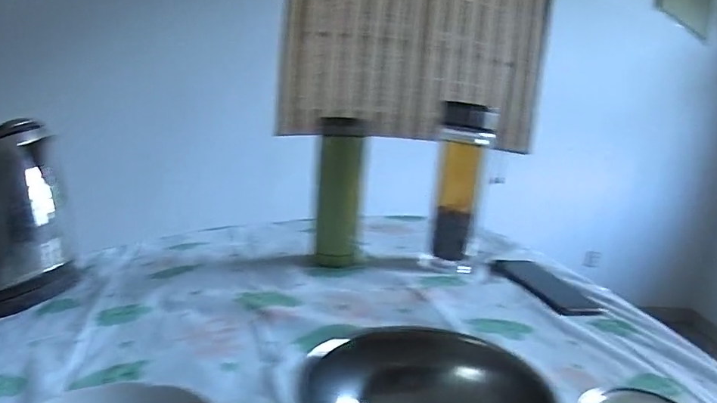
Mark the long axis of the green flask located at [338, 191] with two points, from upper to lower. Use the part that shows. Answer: [343, 116] and [334, 267]
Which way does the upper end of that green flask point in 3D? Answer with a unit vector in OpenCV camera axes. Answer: [0.06, -0.99, -0.15]
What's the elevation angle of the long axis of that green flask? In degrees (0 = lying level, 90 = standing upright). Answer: 89 degrees
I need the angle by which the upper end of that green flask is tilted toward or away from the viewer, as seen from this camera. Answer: 7 degrees toward the viewer
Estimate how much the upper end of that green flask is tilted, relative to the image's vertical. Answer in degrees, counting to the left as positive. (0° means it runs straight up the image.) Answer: -4
